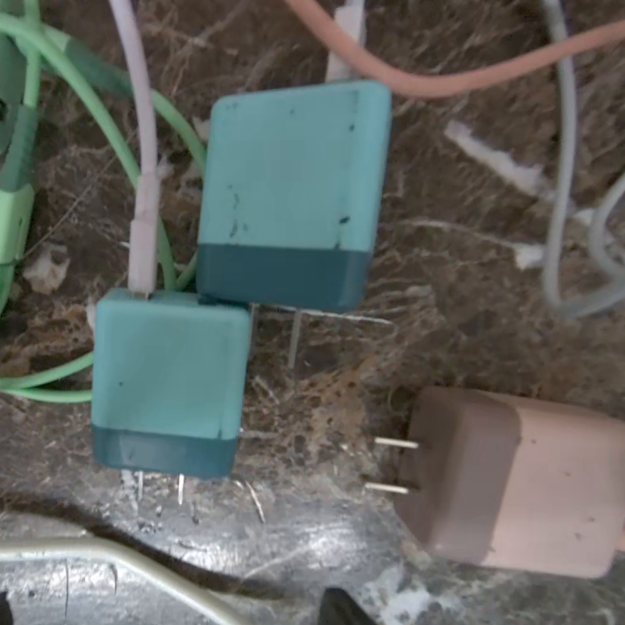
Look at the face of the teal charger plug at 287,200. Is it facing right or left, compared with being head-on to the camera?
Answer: Left
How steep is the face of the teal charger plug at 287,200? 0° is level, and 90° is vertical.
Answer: 21 degrees
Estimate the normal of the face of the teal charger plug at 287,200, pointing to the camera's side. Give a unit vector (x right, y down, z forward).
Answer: [-0.16, 0.05, -0.99]
